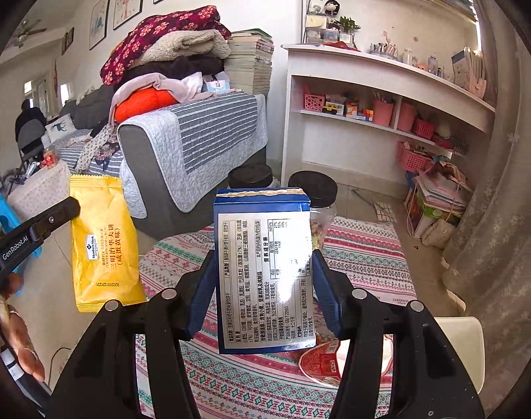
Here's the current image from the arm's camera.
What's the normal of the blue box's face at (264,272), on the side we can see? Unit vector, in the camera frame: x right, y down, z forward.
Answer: [0.10, -0.24, -0.96]
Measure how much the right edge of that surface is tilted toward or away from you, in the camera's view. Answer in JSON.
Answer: {"direction": "away", "degrees": 5}
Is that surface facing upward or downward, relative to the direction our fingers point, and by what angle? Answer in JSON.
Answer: {"direction": "up", "degrees": 31}
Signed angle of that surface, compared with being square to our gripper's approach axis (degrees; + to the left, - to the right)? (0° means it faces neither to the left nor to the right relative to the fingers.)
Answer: -7
